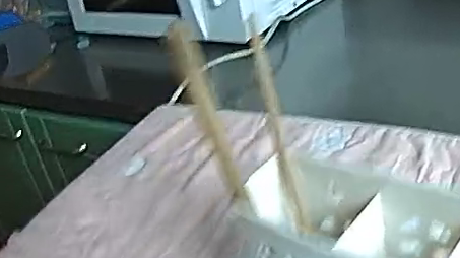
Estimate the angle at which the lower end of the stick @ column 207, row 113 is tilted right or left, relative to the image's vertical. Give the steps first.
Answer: Ends: lower column 242, row 202; upper column 175, row 22
Result: 21° right
